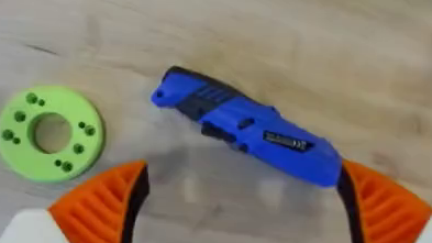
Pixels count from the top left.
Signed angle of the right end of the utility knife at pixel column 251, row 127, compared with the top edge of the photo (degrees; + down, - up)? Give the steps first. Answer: Ends: right column 341, row 178; left column 162, row 76
Result: 30
